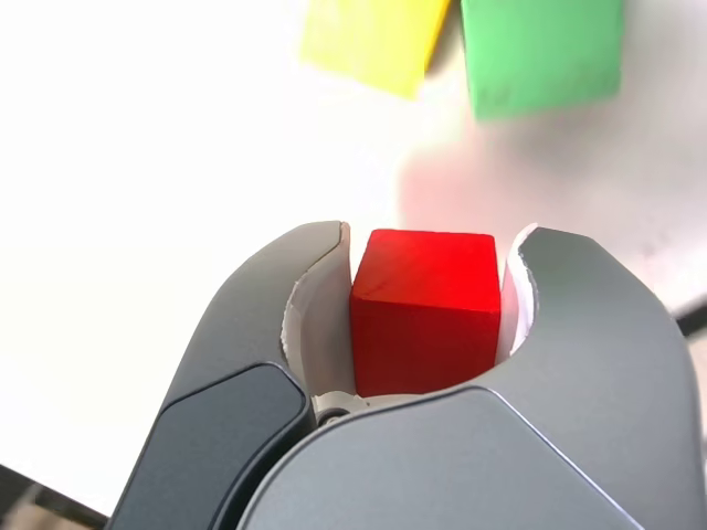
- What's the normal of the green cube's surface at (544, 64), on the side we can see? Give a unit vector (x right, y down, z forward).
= (-0.17, 0.54, -0.83)
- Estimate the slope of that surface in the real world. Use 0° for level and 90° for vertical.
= 1°
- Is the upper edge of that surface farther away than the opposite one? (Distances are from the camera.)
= No
